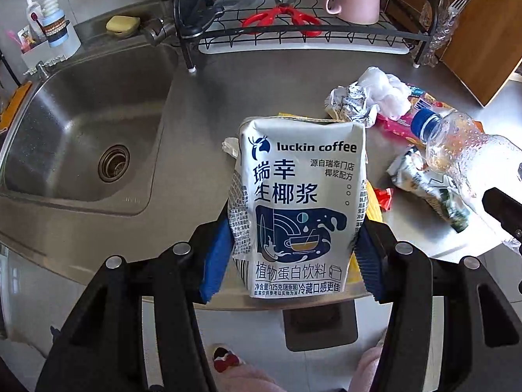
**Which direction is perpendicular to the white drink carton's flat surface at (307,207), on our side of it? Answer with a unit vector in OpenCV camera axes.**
[-0.17, 0.40, -0.90]

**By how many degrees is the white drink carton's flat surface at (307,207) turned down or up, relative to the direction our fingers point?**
up by 4 degrees

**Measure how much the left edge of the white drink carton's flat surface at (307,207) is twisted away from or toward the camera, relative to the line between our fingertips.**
away from the camera by 3 degrees

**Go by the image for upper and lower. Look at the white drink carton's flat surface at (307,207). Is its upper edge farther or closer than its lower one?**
closer

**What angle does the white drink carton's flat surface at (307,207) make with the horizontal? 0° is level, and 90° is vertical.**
45 degrees

